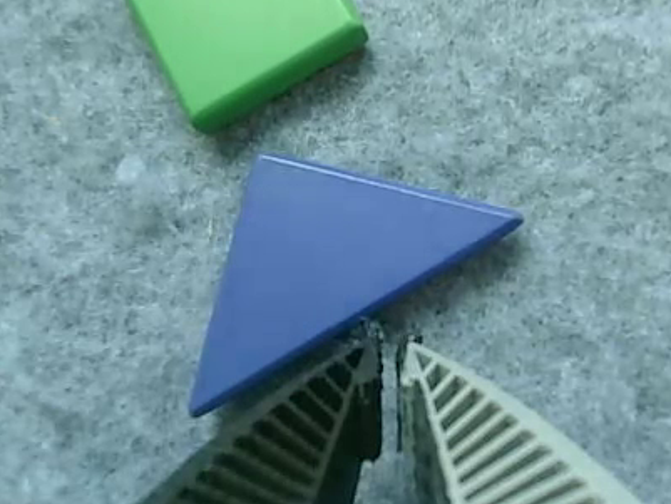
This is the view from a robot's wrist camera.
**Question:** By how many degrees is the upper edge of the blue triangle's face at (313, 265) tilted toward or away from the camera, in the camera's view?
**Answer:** 5 degrees away

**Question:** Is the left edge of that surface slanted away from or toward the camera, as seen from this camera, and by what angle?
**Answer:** 14 degrees away

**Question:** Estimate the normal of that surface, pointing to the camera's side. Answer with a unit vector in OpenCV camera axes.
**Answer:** [-0.21, -0.09, -0.97]

